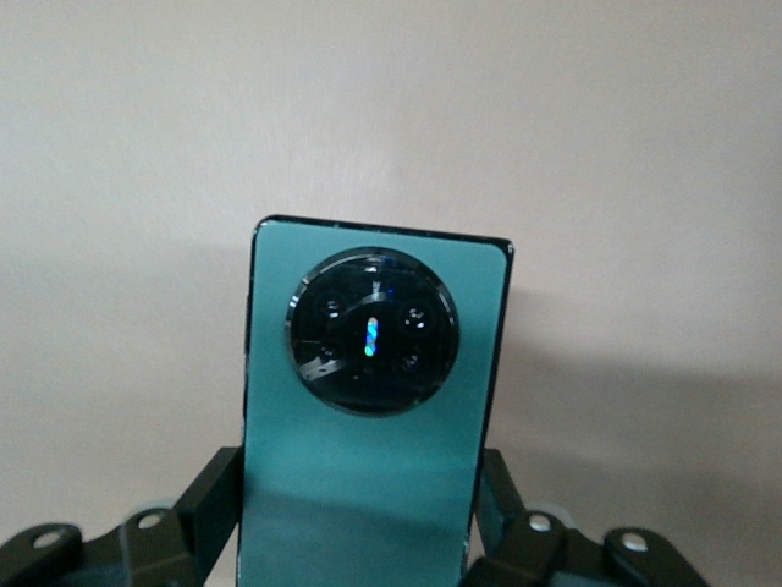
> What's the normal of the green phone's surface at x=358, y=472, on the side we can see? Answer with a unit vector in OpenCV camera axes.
[-0.05, 0.16, -0.99]
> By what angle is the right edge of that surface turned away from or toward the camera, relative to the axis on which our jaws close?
Toward the camera by 3 degrees
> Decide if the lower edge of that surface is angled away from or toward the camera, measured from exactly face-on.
Away from the camera
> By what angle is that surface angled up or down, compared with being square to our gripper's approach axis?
Down by 3 degrees
